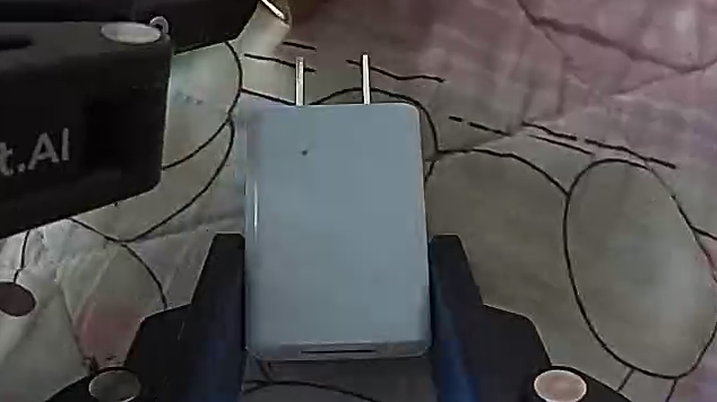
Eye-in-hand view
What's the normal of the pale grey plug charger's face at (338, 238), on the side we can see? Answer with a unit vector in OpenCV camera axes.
x=-0.01, y=-0.29, z=-0.96
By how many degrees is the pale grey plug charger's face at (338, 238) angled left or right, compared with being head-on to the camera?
2° left
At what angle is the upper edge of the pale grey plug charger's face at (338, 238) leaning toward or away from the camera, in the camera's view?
14° away
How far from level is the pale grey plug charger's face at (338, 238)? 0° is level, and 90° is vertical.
4°
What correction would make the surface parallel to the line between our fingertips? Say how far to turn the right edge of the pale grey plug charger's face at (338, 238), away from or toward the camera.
Turn it 3° away from the camera
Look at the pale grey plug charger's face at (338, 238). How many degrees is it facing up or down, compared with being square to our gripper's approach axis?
42° up
